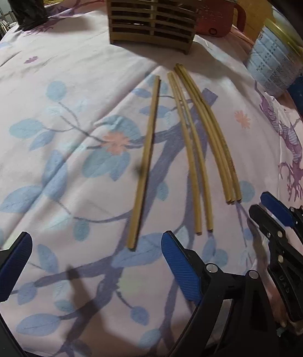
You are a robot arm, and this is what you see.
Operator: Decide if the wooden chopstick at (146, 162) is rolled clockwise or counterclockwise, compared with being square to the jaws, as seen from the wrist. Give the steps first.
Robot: Ends: upper (156, 75); lower (127, 248)
Axis, lower to upper (right, down, forward): [0.16, -0.94, 0.31]
Fingers: [-0.32, -0.22, 0.92]
Result: CW
